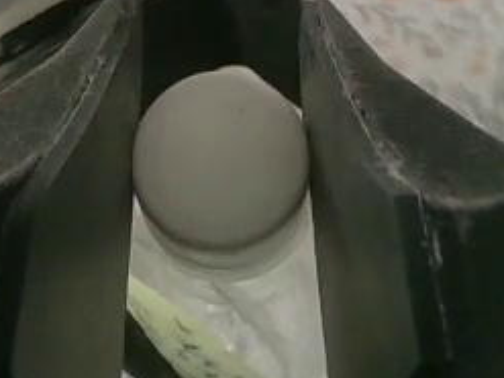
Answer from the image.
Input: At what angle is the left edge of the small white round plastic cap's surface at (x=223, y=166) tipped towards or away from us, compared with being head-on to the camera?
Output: Away by 2 degrees
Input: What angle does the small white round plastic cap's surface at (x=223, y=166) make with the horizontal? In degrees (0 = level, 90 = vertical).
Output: 22 degrees
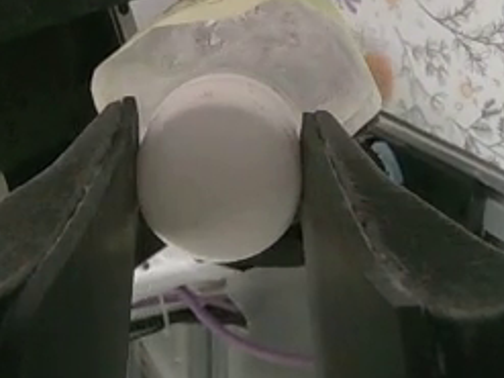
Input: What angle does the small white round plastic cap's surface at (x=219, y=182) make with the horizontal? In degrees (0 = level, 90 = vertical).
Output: 65 degrees
